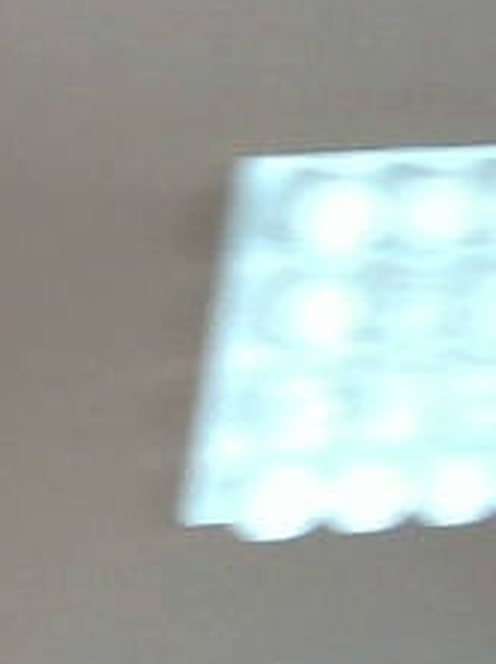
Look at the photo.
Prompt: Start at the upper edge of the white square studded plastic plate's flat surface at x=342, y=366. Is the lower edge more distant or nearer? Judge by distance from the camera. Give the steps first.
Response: Normal (right, down, forward): x=0.59, y=0.40, z=-0.70
Result: more distant

